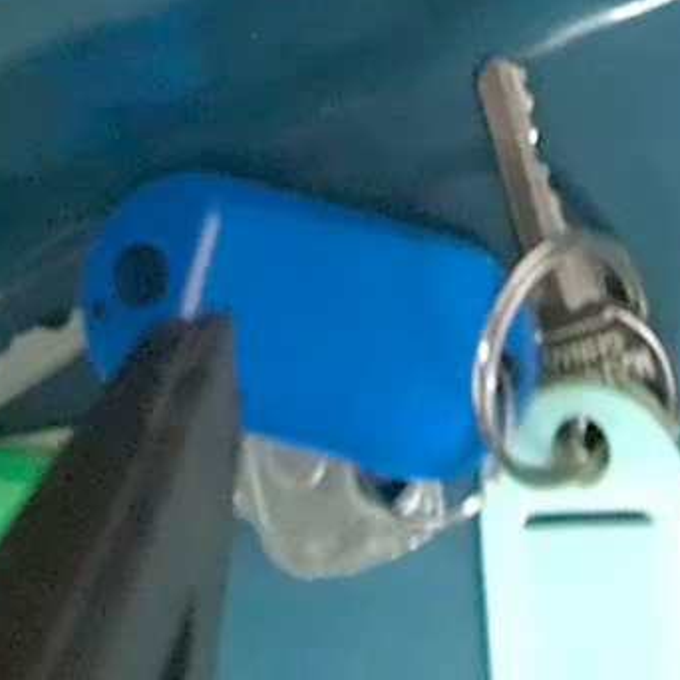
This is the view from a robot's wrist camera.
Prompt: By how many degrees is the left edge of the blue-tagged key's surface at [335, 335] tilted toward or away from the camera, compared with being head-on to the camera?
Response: Away by 4°

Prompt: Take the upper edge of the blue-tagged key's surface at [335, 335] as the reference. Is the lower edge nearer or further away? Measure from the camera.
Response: Further away

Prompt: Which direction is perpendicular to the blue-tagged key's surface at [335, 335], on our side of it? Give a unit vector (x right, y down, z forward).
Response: [-0.07, 0.16, -0.98]

